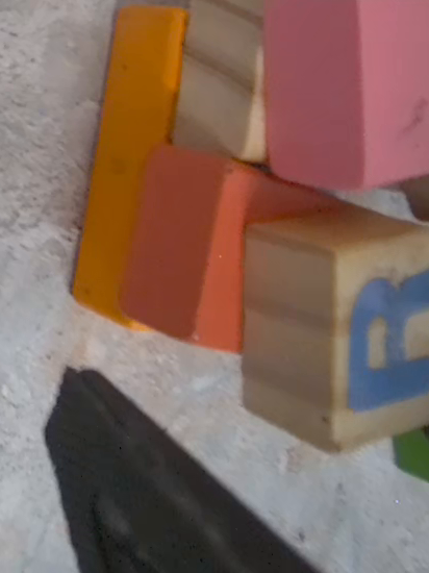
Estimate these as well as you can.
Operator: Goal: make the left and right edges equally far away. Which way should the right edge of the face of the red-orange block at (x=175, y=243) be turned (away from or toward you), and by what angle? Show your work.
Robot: Normal (right, down, forward): (-0.57, -0.10, -0.81)
Result: Turn it 37° away from me
